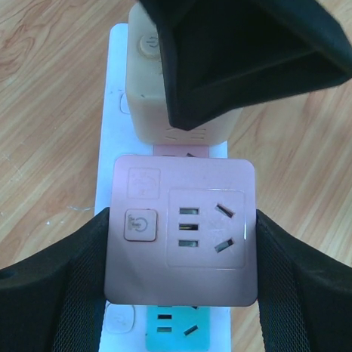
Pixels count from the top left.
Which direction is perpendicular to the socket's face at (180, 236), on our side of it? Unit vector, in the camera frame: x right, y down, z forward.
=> x=0.01, y=-0.25, z=-0.97
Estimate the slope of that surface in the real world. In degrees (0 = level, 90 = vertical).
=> 2°
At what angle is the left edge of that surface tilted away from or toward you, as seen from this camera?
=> 1° toward me
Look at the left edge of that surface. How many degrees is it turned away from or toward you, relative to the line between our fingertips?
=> 2° toward me
